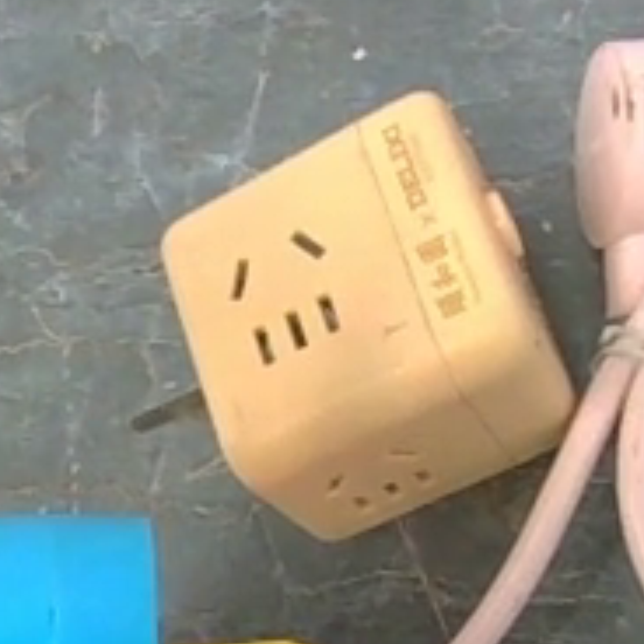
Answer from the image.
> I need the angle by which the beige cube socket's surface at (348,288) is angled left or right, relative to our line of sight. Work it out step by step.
Normal (right, down, forward): [-0.35, -0.35, -0.87]
Result: Left by 21°
